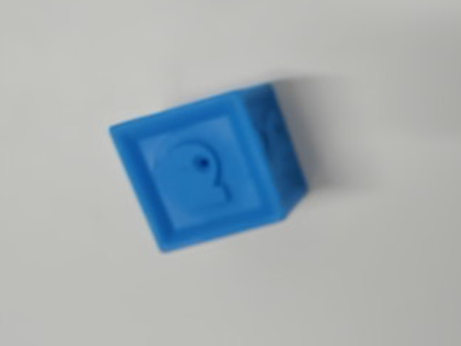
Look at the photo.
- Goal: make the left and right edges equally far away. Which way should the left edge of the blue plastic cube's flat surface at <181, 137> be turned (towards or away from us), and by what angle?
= turn it towards us by 22 deg
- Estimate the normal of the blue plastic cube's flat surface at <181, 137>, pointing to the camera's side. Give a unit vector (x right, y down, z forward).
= [-0.31, 0.19, -0.93]
